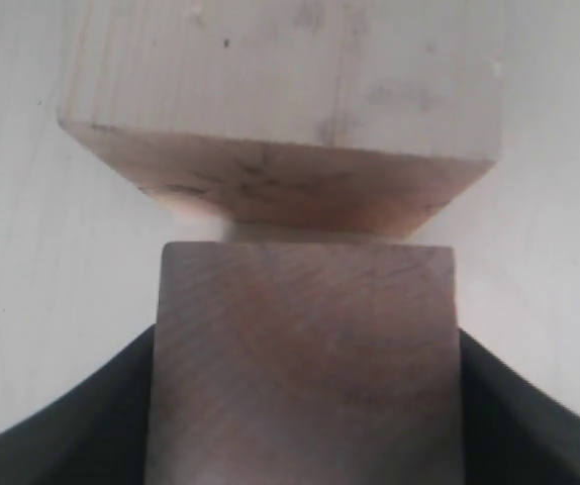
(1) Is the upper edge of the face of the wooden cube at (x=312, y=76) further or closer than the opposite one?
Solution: Further
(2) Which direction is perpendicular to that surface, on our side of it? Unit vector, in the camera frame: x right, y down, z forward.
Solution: x=-0.03, y=-0.11, z=-0.99
